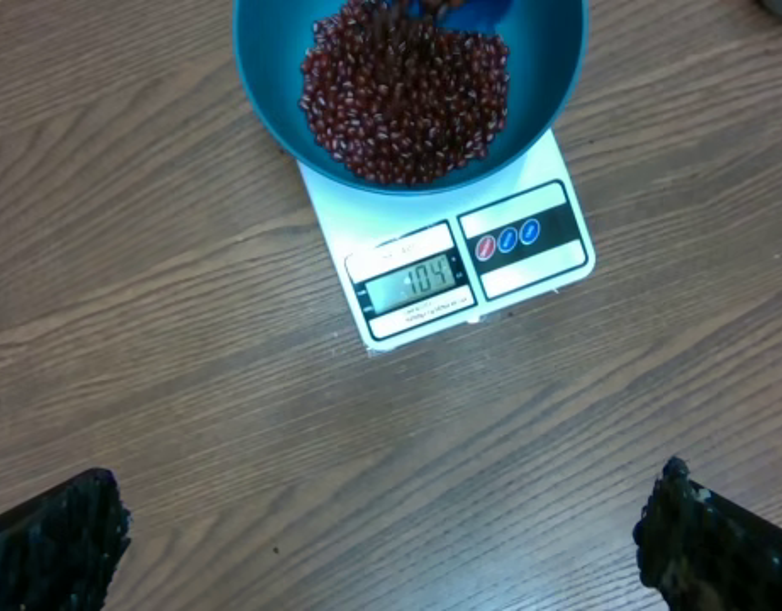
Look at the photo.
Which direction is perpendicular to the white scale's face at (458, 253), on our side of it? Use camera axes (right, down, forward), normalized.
x=0.01, y=0.06, z=-1.00
